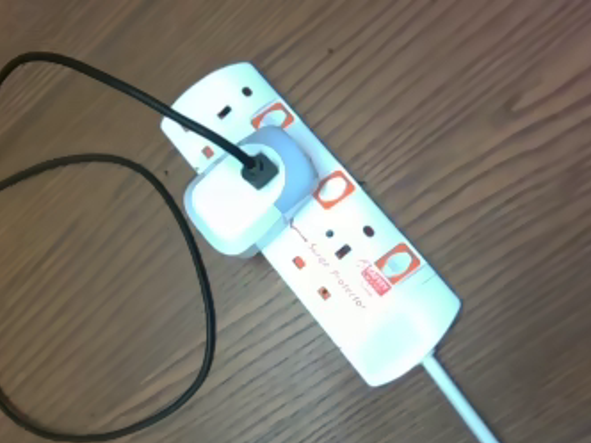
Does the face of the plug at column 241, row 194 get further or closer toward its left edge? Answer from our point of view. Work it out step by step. Normal (right, down, forward): [-0.22, -0.06, -0.97]
Result: further
